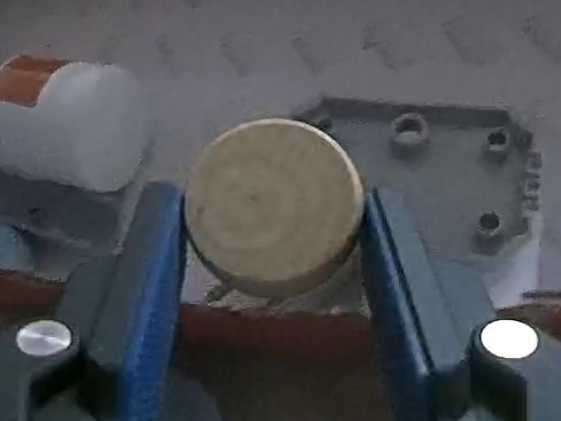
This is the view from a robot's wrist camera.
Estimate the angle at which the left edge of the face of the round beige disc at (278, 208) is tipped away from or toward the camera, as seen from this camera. 5 deg away
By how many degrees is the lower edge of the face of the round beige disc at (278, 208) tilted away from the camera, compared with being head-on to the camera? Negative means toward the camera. -17
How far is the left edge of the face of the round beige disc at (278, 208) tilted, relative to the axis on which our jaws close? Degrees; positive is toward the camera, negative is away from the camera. -5
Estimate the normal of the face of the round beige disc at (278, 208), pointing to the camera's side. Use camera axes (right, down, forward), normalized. [-0.07, -0.30, -0.95]
